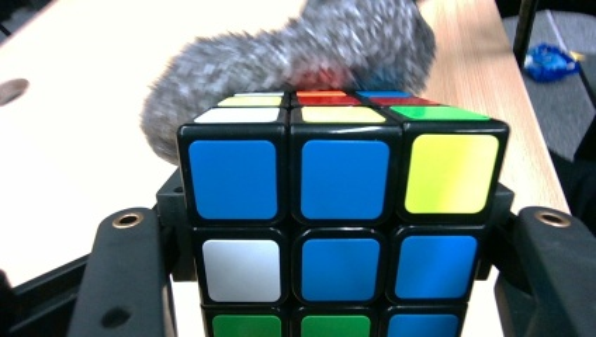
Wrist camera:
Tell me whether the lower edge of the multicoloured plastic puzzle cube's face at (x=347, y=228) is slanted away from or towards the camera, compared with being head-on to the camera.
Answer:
away
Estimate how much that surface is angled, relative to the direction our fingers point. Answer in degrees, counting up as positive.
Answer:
-2
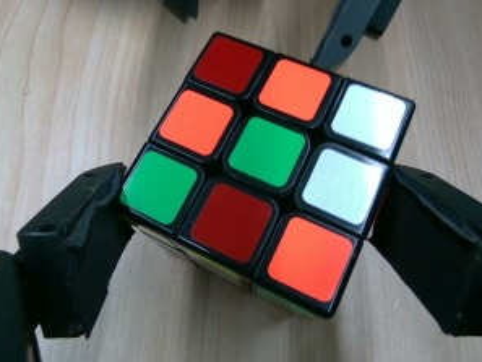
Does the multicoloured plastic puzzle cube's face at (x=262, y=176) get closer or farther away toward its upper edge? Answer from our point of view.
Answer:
farther away
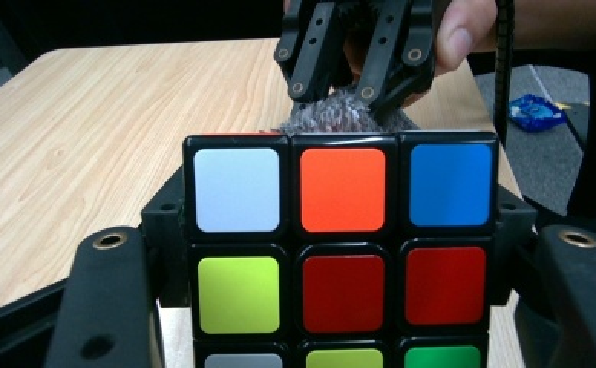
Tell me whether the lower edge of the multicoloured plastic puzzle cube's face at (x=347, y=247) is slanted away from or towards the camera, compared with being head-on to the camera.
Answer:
away
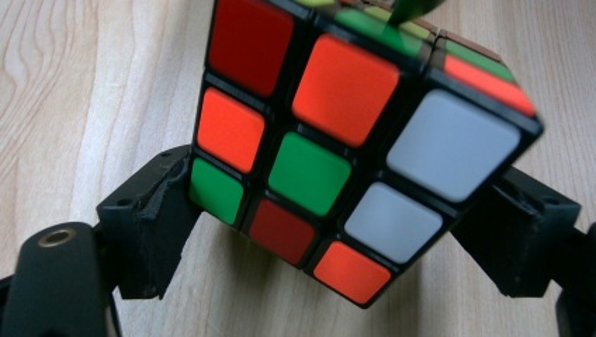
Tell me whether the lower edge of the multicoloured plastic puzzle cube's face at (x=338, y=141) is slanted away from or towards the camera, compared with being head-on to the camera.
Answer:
away
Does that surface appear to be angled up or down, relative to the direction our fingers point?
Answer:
down
